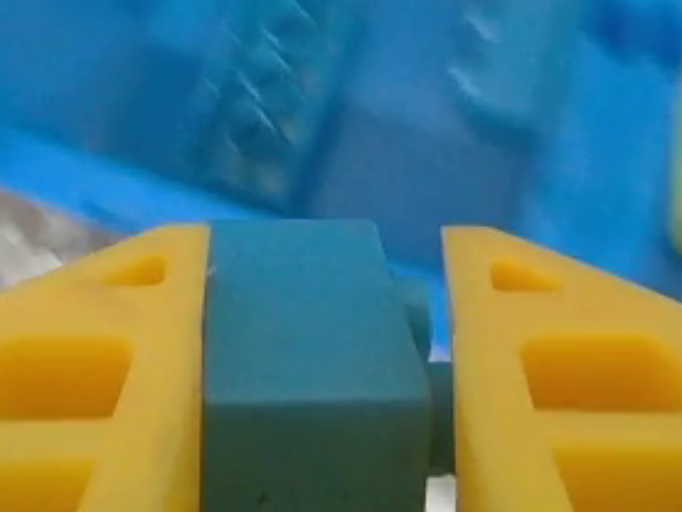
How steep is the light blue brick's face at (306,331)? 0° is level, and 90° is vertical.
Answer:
50°.
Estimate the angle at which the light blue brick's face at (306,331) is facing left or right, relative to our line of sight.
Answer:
Right by 2°.
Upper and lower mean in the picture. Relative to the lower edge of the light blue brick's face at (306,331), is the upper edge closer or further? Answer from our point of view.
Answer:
Further.
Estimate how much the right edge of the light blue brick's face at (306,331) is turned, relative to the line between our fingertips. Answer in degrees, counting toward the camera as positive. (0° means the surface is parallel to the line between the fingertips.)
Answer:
-2
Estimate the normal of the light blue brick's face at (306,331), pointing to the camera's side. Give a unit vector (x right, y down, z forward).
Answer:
(0.04, -0.80, -0.60)
